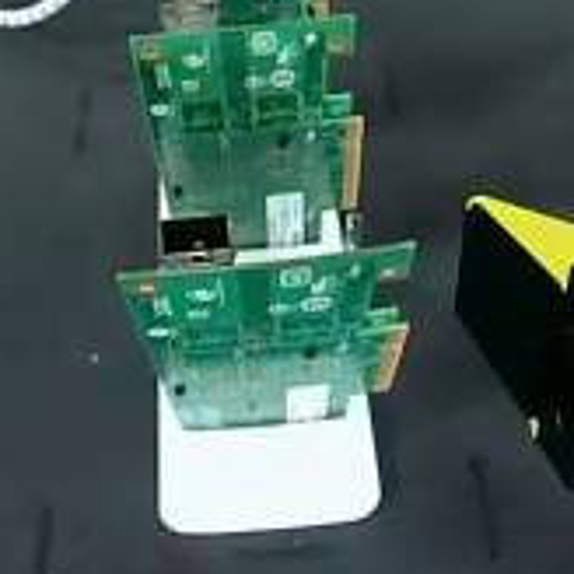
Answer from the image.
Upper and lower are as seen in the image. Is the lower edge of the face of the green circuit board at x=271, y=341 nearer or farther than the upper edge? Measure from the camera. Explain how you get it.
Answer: Normal (right, down, forward): x=0.11, y=0.87, z=-0.48
Result: farther
